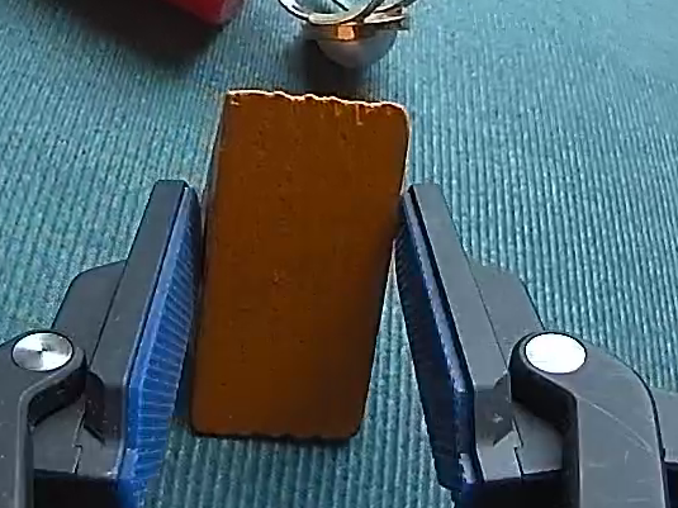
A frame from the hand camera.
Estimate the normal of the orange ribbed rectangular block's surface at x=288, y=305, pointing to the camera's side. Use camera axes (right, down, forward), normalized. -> (0.17, 0.41, -0.89)
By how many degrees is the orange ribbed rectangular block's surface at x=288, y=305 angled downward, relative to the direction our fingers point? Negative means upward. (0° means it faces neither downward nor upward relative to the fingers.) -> -9
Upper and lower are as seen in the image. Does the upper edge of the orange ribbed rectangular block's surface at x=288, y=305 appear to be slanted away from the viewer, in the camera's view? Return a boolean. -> false
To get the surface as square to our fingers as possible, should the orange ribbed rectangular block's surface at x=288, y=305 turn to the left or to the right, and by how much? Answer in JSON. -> {"turn": "left", "degrees": 6}
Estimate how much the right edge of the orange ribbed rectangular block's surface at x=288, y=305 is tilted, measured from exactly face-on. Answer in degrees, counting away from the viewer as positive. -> 7
